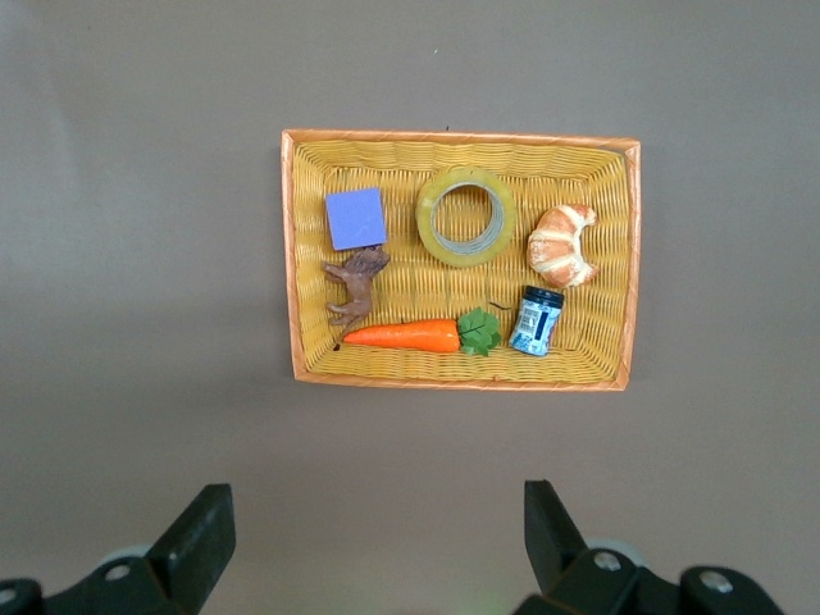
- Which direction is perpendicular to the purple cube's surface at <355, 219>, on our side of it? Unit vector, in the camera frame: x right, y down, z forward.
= x=0.00, y=0.18, z=-0.98
